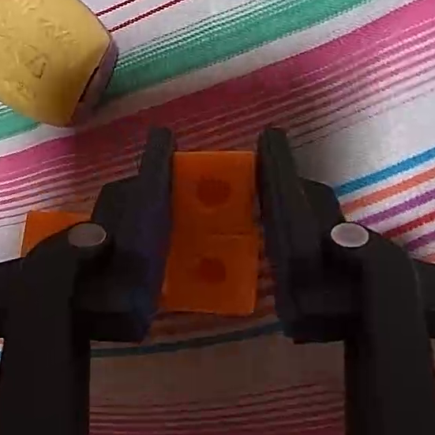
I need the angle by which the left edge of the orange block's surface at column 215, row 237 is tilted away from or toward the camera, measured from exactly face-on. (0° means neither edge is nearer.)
Away from the camera by 6 deg.
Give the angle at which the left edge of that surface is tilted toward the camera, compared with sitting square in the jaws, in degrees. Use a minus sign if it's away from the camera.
-6
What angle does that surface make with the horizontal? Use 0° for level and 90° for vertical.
13 deg.
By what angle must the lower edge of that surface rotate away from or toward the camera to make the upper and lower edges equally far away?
Turn it toward the camera by 8 deg.
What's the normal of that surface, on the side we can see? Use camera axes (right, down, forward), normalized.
x=-0.10, y=0.10, z=-0.99
